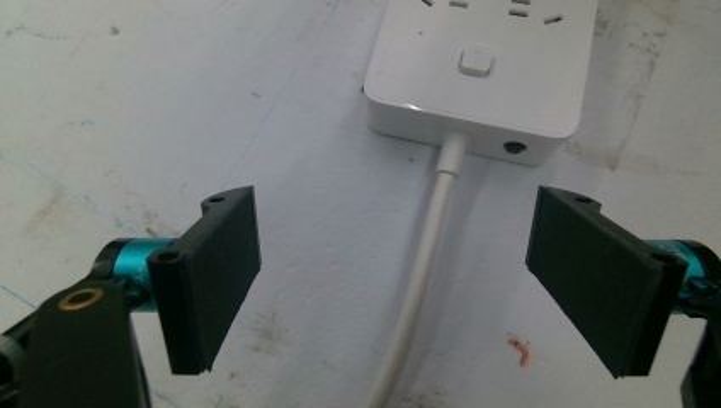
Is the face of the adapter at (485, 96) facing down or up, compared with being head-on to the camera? Up.
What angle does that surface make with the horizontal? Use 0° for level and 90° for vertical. 1 degree.
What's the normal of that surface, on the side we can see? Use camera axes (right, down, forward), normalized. x=-0.10, y=-0.25, z=-0.96
